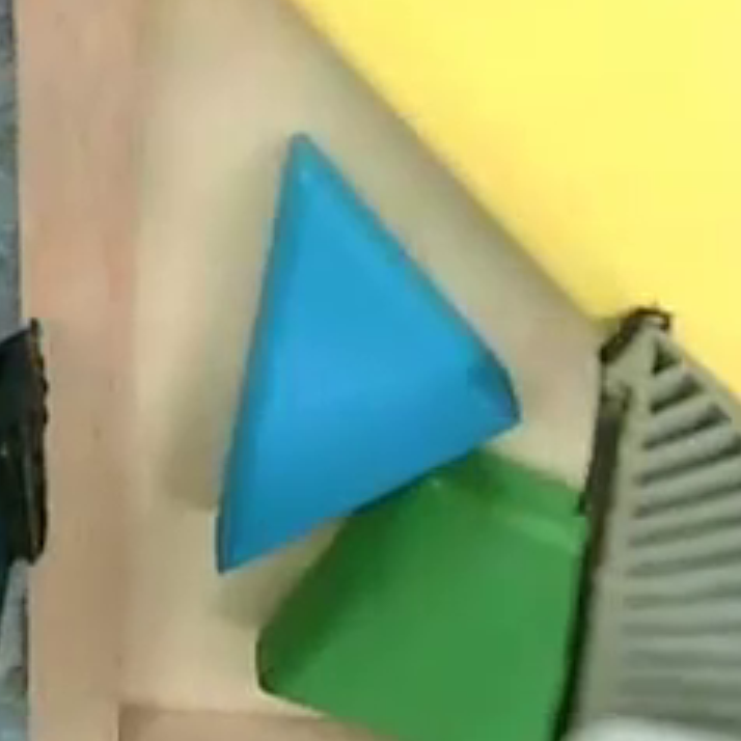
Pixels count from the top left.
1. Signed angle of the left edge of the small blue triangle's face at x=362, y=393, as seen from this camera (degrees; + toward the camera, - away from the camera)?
6
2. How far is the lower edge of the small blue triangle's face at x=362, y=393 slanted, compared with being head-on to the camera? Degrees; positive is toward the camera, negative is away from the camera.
-36
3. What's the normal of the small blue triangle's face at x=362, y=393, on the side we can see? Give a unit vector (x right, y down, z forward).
(0.09, 0.57, -0.82)
